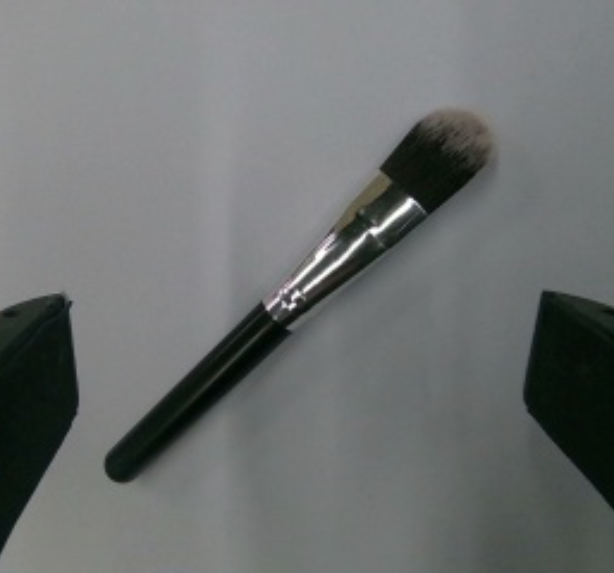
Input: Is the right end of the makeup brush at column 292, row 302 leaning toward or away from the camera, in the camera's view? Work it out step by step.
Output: Ends: right column 482, row 122; left column 108, row 474
Axis, left to right (right, down, forward): [0.71, -0.67, -0.20]
Result: Toward the camera
